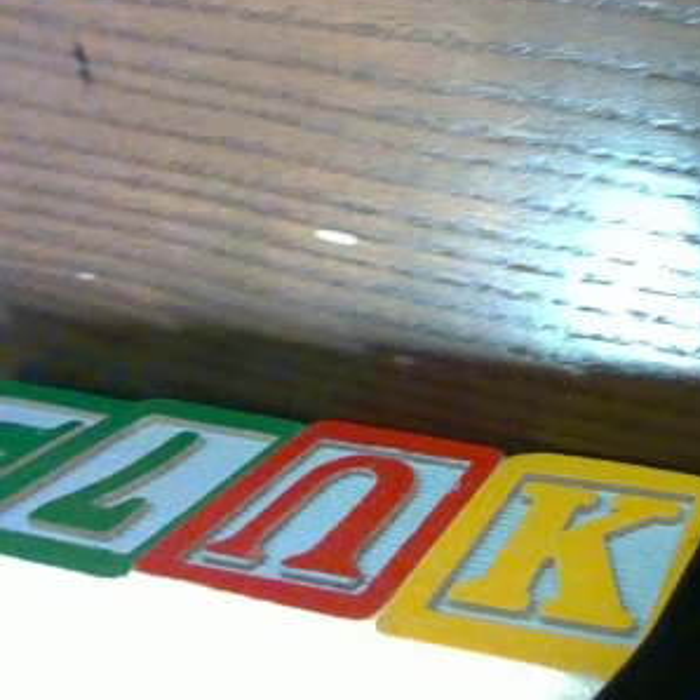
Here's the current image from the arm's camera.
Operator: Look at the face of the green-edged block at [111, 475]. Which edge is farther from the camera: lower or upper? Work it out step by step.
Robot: Normal (right, down, forward): (-0.26, -0.85, -0.46)
Result: upper
